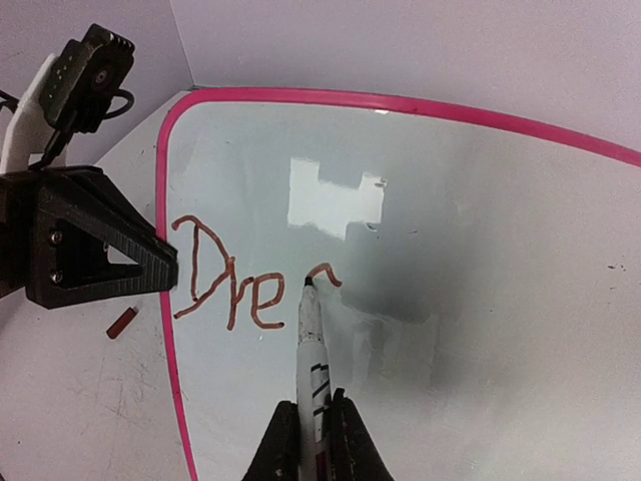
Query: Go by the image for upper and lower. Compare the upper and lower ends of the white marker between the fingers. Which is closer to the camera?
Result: lower
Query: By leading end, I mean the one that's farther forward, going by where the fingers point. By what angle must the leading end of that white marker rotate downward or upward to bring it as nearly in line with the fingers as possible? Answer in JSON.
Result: {"turn": "down", "degrees": 1}
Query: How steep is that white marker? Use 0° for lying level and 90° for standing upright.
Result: 26°
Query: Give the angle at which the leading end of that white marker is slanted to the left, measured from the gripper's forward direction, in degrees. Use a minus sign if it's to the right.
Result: 2
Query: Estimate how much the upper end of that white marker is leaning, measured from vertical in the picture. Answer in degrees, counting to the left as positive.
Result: 3
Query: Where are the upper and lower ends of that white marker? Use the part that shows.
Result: (308, 277) and (317, 480)
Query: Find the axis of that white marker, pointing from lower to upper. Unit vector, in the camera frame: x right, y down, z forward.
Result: (-0.05, -0.45, 0.89)
